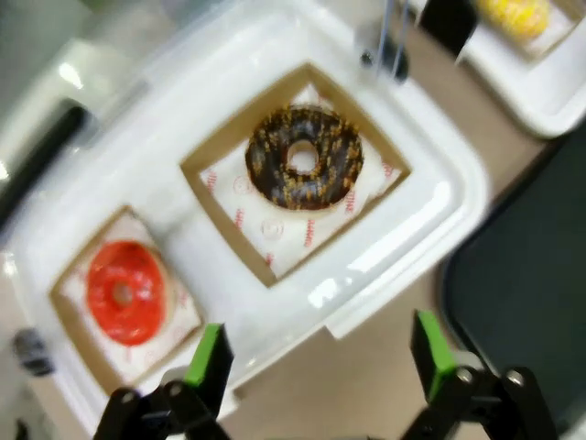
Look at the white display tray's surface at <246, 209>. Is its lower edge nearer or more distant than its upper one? Nearer.
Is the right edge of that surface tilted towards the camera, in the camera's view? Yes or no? Yes.
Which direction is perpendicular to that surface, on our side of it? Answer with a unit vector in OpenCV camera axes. x=-0.14, y=-0.14, z=-0.98
